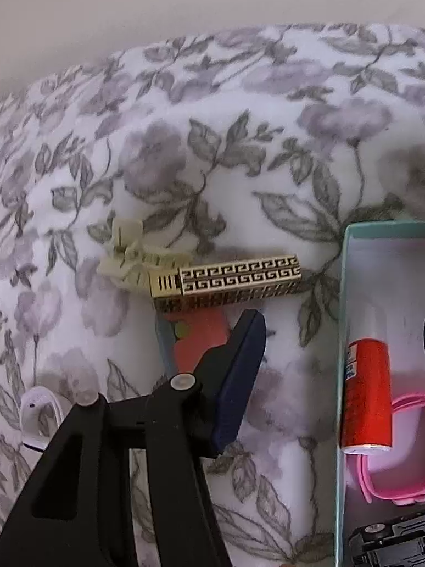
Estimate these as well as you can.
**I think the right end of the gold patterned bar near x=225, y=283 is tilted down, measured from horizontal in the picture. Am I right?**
nope

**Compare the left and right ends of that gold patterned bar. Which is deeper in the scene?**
the right end

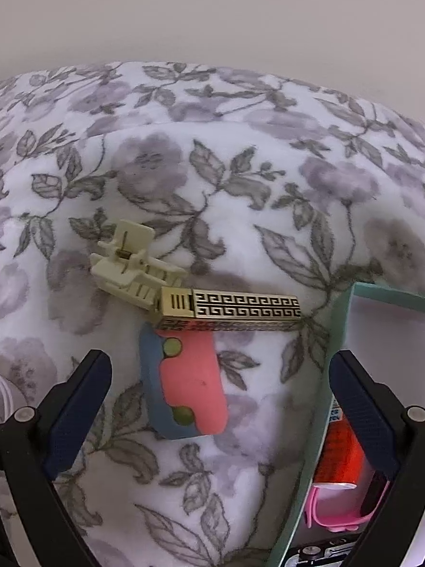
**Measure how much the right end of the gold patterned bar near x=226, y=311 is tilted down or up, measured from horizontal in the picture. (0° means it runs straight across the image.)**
down by 3 degrees

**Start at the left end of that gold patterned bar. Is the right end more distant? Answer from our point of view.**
yep

